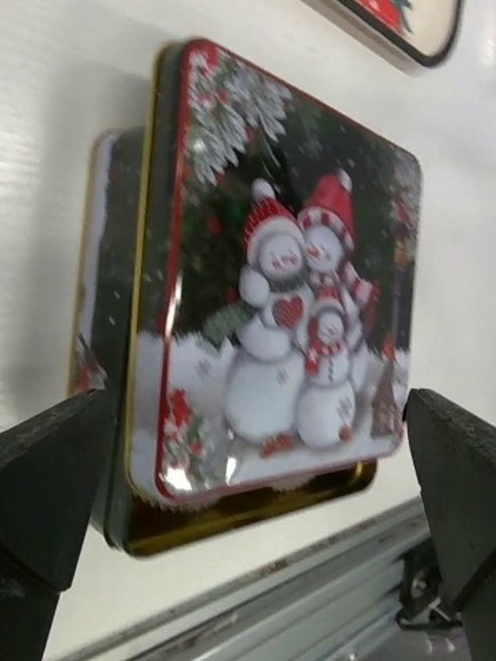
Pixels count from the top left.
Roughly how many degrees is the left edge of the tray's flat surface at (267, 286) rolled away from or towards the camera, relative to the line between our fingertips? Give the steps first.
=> Normal (right, down, forward): (0.67, 0.07, -0.73)
Line between the fingertips: (1.00, -0.01, -0.06)
Result: 46 degrees towards the camera
